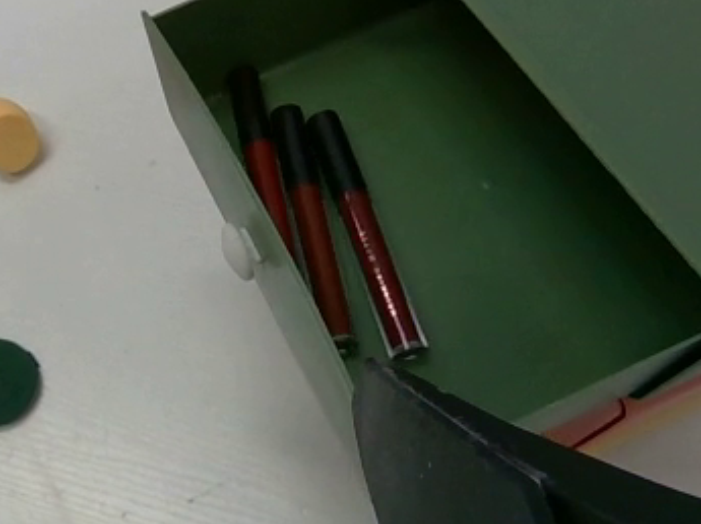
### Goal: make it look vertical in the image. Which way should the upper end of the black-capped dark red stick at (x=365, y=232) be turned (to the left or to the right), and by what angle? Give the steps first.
Ends: upper (x=320, y=112); lower (x=410, y=355)
Result: Turn it 20° right

